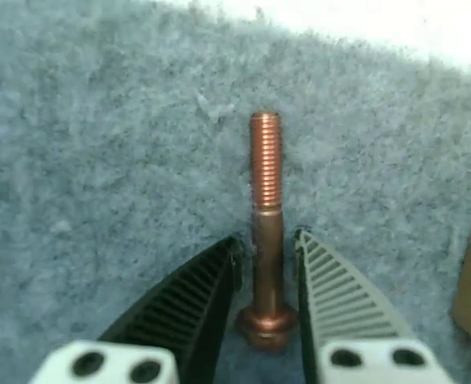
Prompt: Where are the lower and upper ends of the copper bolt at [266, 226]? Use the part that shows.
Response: [269, 350] and [264, 111]

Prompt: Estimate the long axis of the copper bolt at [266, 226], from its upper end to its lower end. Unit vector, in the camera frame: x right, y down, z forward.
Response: [0.03, 0.98, 0.18]

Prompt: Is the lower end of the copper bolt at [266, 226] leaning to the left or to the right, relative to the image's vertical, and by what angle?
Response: 1 deg to the right

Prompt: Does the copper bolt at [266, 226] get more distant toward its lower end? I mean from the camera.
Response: yes

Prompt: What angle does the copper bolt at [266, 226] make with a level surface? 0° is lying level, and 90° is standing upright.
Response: 4 deg

